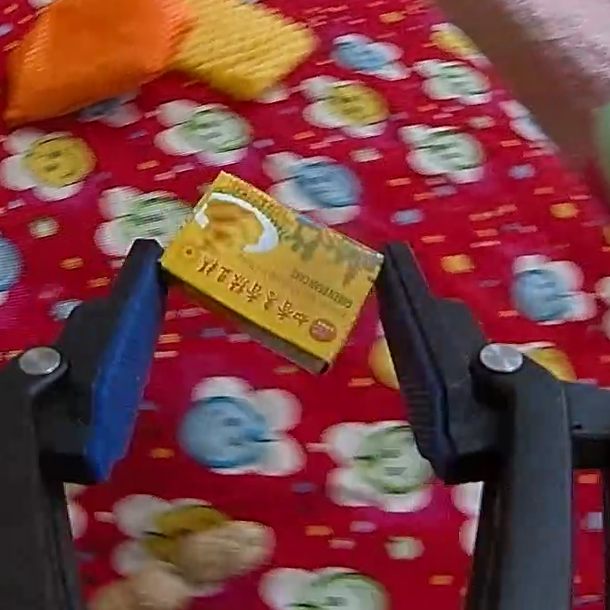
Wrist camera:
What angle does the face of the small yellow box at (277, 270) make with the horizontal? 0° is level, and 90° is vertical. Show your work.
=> Normal (right, down, forward): (0.21, -0.30, -0.93)
Up: (0.22, -0.40, -0.89)
Result: 7°
